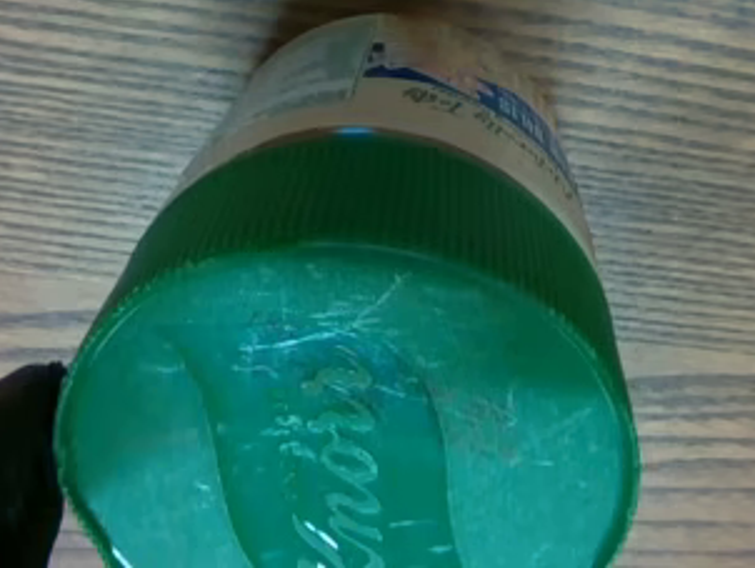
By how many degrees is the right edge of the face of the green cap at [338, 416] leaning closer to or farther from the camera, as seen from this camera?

Closer to the camera by 7 degrees.

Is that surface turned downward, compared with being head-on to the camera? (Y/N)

Y

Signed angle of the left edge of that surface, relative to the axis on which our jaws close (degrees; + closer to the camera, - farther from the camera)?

0

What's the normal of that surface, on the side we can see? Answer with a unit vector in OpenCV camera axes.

[-0.06, 0.47, -0.88]

